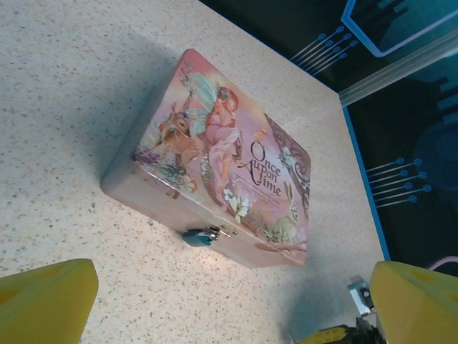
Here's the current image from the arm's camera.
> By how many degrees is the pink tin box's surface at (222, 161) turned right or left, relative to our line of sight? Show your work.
Normal (right, down, forward): [0.67, -0.31, -0.68]
Result: right by 44°
